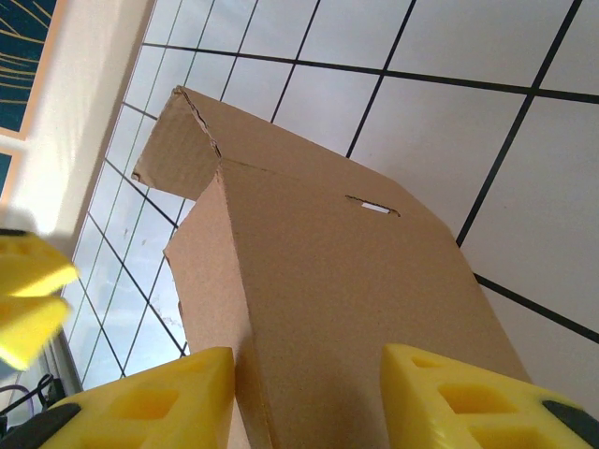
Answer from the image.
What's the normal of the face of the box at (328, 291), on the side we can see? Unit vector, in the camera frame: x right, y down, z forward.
x=0.62, y=-0.52, z=-0.59
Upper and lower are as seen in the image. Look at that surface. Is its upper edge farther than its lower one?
Yes
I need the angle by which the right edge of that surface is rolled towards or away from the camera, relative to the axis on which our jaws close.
Away from the camera by 39°
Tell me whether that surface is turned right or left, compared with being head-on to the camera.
Right
